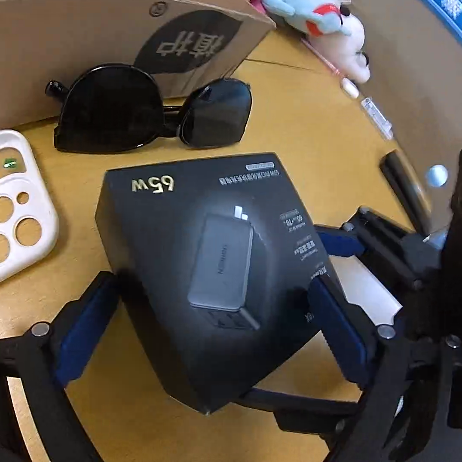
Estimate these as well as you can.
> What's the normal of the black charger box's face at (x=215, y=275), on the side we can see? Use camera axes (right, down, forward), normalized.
x=0.49, y=-0.31, z=-0.81
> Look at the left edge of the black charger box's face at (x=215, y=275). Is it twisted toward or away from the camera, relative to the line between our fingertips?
Toward the camera
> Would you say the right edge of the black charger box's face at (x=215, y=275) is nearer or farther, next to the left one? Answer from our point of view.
Farther
